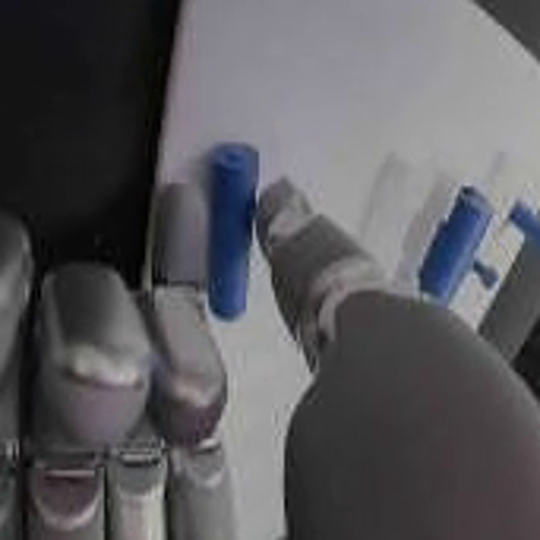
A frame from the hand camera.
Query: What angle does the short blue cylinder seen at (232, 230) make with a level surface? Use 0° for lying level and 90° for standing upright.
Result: 6°.
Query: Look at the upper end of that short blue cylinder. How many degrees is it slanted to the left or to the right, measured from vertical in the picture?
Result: To the right by 2°.
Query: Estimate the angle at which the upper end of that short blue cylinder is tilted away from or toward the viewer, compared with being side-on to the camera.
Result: Toward the viewer by 29°.
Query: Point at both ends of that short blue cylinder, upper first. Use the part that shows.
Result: (234, 143) and (230, 317)
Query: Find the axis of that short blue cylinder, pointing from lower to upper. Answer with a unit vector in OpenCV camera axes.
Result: x=0.08, y=-0.84, z=-0.53
